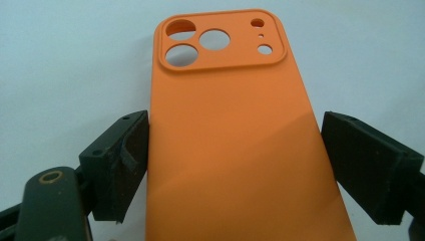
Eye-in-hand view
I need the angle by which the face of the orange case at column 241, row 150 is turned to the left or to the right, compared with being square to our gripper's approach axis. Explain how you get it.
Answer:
Normal (right, down, forward): (0.00, -0.40, -0.91)
Fingers: (0.00, -0.30, 0.95)
Result: 0 deg
